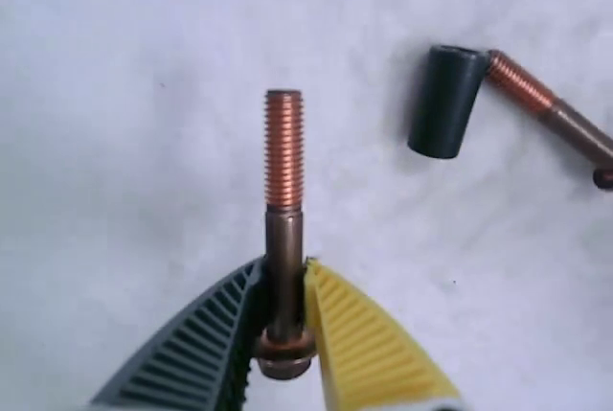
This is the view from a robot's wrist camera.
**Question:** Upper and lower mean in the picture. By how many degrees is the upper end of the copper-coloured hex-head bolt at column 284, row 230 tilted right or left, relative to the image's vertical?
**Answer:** 0 degrees.

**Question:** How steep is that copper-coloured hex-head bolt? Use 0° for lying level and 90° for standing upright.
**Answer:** 16 degrees.

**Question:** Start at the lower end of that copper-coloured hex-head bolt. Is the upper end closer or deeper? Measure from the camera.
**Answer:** Closer.

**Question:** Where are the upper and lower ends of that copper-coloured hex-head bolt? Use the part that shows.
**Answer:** column 283, row 90 and column 285, row 378

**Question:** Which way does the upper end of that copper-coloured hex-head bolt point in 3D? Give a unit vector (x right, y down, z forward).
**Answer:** x=0.01, y=-0.96, z=-0.28

